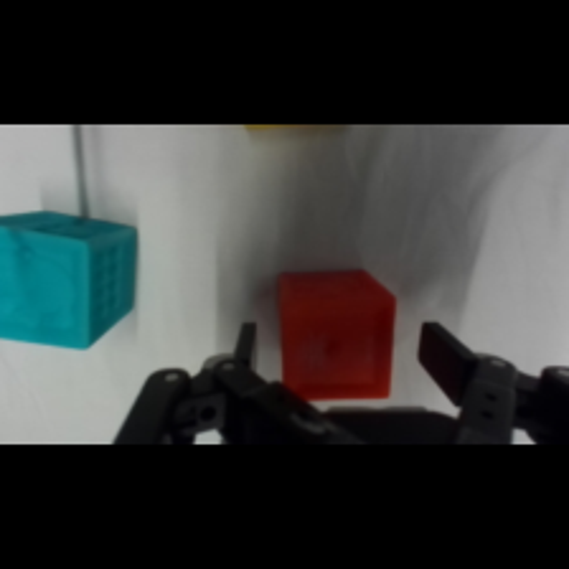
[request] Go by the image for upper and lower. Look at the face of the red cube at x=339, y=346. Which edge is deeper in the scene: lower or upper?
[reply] the lower edge
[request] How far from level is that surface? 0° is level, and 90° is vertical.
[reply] 2°
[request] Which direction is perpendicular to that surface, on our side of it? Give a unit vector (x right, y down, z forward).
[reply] [0.02, 0.24, -0.97]
